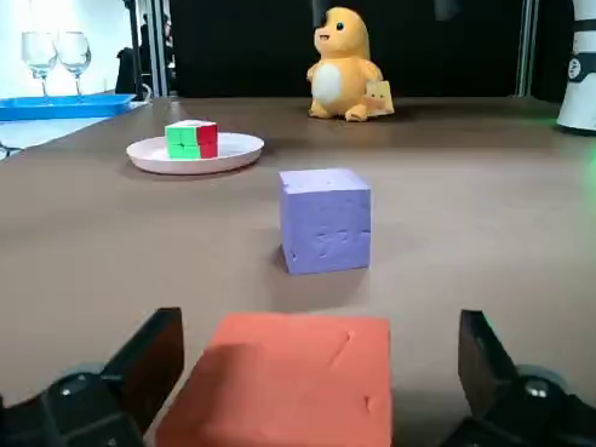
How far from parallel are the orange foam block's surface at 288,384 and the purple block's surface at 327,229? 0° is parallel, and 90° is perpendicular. 89°.
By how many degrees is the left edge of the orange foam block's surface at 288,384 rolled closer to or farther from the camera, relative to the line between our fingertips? 1° closer.
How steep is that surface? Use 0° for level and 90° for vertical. 1°.
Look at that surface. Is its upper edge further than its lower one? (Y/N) Y
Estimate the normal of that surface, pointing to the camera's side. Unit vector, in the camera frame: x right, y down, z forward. x=-0.02, y=-0.93, z=-0.37
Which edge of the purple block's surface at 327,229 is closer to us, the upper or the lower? Upper.
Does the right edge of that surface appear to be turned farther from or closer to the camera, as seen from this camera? Farther.
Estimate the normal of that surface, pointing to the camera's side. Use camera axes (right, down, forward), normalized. x=0.14, y=0.37, z=-0.92
